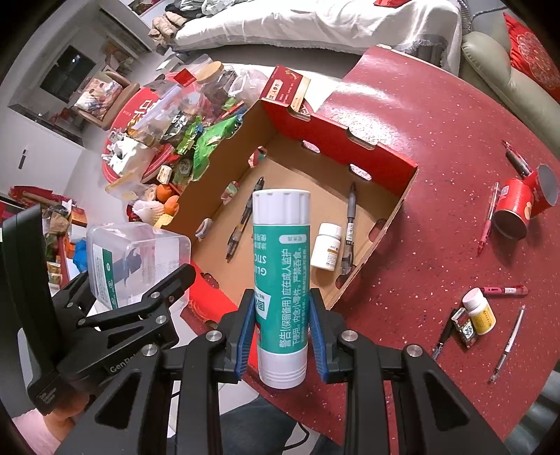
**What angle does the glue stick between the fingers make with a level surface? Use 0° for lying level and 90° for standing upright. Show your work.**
Ends: upper (x=281, y=189); lower (x=281, y=388)
Axis, lower to upper (right, down, forward): [0.00, -1.00, 0.00]
Up: [-0.31, -0.24, -0.92]
Result: 14°

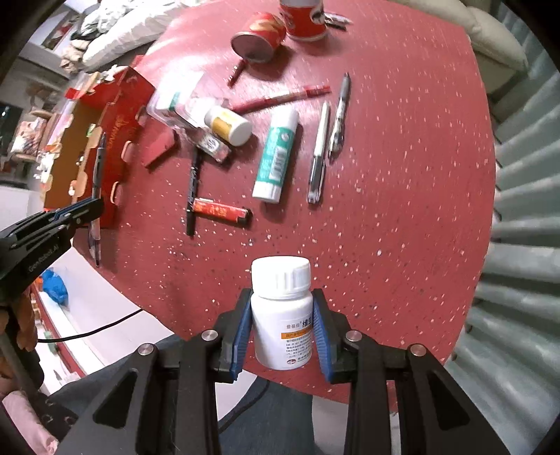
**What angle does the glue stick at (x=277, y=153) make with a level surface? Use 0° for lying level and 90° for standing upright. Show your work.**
Ends: upper (x=289, y=105); lower (x=265, y=201)
Axis, lower to upper (right, down, forward): [0.21, -0.98, 0.02]
Up: [-0.21, -0.07, -0.98]
Result: 0°

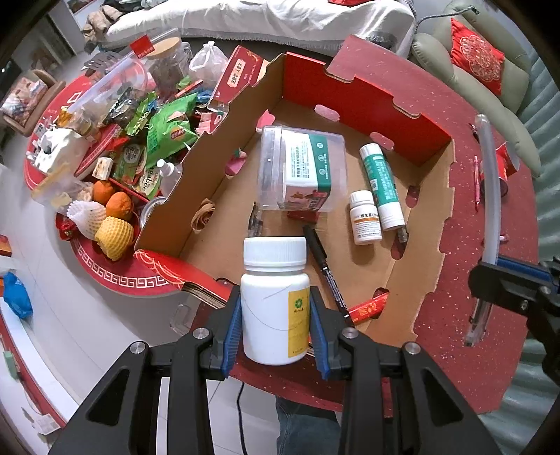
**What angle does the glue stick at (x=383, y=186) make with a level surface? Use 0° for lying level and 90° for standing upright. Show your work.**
Ends: upper (x=369, y=143); lower (x=393, y=229)
Axis, lower to upper (right, down, forward): [-0.13, -0.97, 0.23]
Up: [0.04, -0.23, -0.97]
Result: 0°

